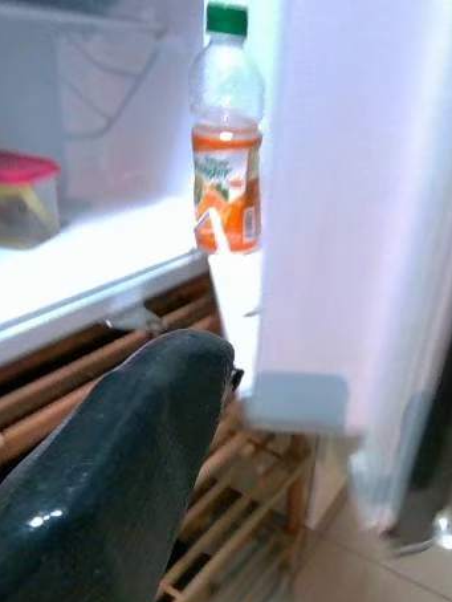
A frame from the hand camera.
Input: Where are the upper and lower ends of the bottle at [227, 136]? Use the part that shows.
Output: [225, 4] and [228, 253]
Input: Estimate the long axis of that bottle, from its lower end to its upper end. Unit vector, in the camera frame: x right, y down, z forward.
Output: x=-0.01, y=-0.87, z=-0.49
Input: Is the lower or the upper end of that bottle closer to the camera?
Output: upper
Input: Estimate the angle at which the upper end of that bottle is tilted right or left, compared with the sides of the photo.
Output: 1 degree left
